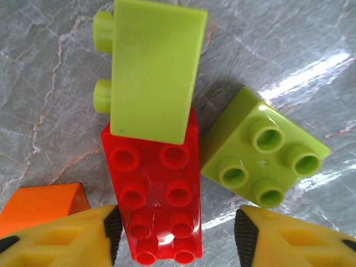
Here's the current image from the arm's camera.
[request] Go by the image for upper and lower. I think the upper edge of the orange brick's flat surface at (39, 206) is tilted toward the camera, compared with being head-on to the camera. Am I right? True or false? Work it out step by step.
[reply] Normal (right, down, forward): [-0.10, -0.71, -0.70]
Result: false
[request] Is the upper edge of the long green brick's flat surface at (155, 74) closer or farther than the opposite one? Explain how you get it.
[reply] Normal (right, down, forward): [0.00, 0.43, -0.90]
Result: closer
